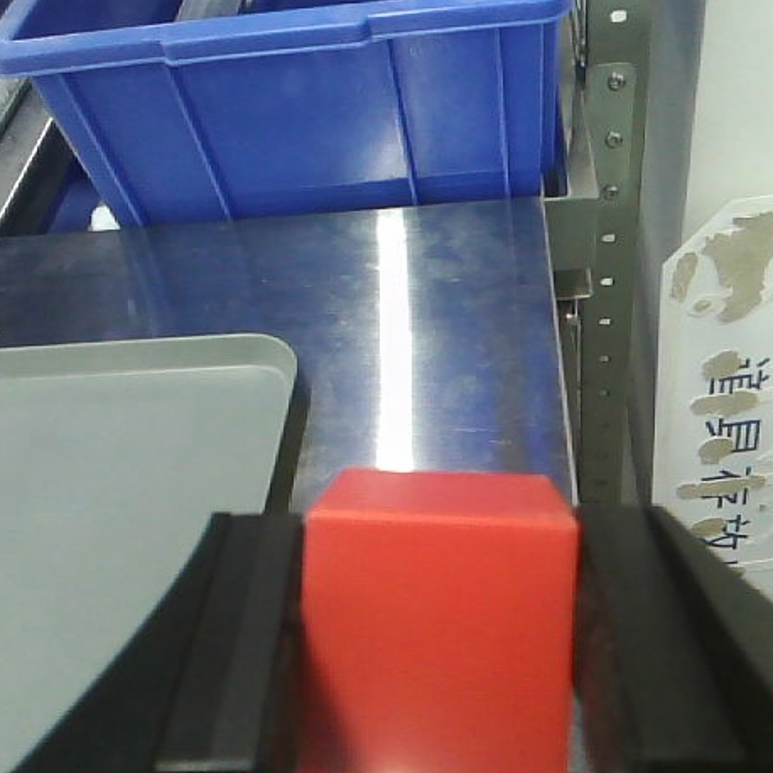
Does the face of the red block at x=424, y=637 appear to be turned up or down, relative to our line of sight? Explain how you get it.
Normal (right, down, forward): [-0.01, 0.20, -0.98]
Result: Down.
